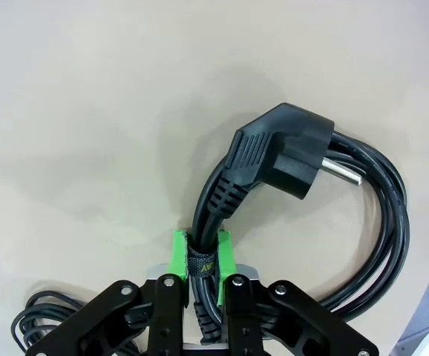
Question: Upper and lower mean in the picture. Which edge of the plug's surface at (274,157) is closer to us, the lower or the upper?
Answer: Upper

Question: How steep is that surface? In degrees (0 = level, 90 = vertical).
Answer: 7°

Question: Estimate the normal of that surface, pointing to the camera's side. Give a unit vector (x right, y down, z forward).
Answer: [-0.04, 0.24, -0.97]

